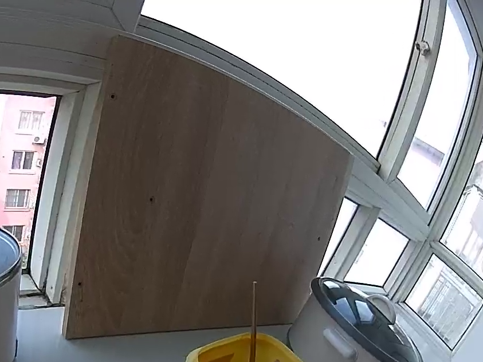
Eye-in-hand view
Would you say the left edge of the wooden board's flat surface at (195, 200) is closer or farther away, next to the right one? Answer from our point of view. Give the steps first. Normal (right, down, forward): (0.68, 0.20, -0.70)
Result: Closer
